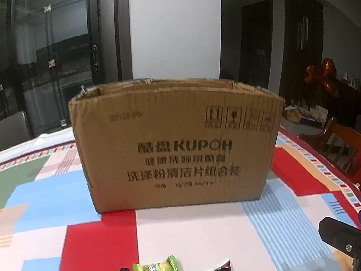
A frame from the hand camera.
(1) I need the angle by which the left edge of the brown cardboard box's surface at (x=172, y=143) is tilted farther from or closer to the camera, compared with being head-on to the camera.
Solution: 6° closer to the camera
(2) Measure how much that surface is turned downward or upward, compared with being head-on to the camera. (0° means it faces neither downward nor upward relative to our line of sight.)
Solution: 24° downward
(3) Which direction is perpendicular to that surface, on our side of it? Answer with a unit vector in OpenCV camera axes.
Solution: [0.14, 0.36, -0.92]
